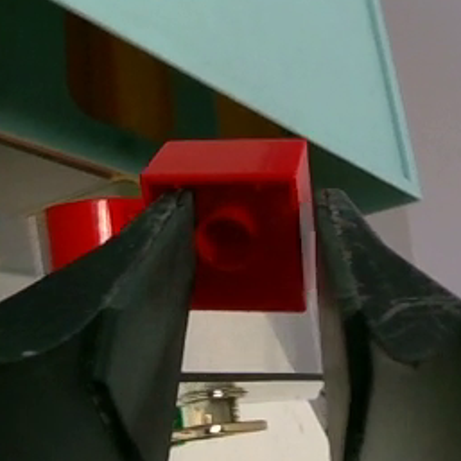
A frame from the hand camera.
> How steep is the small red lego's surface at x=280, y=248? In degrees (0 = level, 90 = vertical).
80°.
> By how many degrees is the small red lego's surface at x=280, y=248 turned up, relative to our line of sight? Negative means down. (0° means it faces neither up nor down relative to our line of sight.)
-28
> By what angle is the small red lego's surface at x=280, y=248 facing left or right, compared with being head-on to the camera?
Left by 10°.
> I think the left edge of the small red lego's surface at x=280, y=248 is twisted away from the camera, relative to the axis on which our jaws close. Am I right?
Yep.
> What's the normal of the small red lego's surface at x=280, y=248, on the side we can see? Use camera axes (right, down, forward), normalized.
x=-0.23, y=0.44, z=-0.87
